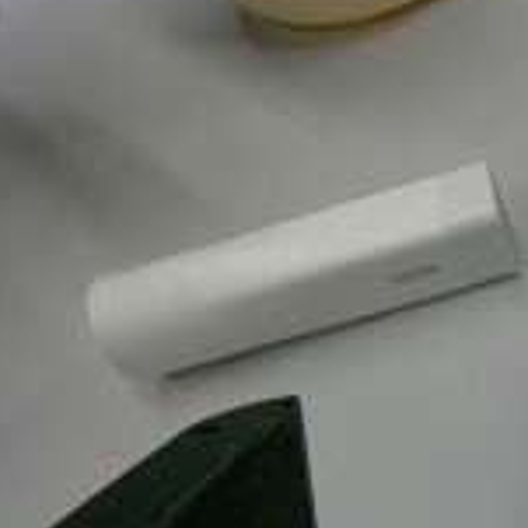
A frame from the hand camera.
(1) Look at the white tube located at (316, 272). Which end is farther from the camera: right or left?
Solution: left
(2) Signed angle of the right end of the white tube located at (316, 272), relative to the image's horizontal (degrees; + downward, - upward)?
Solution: -17
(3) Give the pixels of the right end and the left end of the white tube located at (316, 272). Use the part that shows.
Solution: (503, 214) and (97, 340)
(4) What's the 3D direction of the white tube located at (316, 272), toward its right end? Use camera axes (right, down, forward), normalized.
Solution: x=0.88, y=-0.32, z=-0.35
